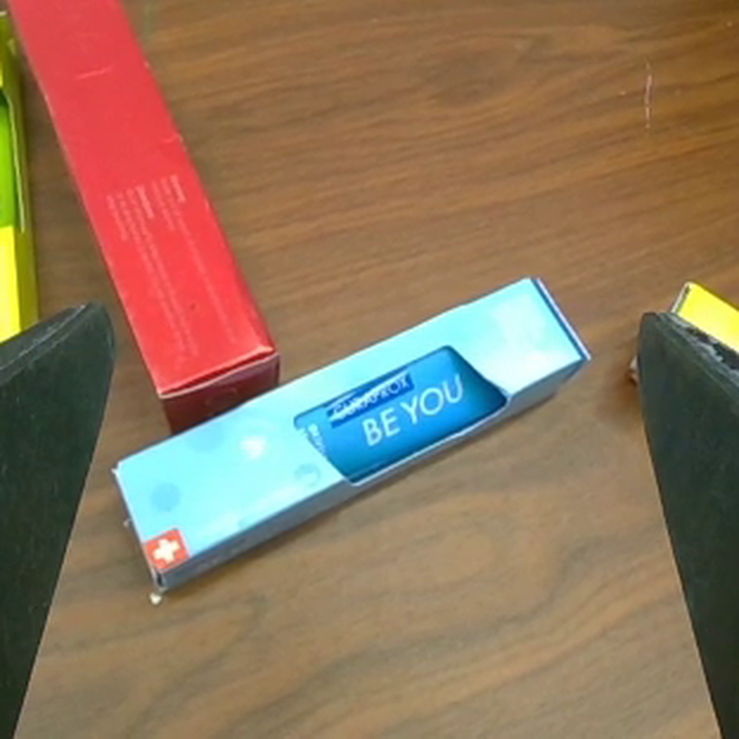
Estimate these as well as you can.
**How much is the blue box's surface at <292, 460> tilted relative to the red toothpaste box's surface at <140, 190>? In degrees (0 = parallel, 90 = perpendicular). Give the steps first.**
Normal (right, down, forward): [0.13, -0.36, -0.93]
Other normal: [0.09, -0.32, -0.94]
Result: 3°

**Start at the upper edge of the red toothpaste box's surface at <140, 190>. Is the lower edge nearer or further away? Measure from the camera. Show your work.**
Normal (right, down, forward): [0.09, -0.32, -0.94]
Result: Nearer

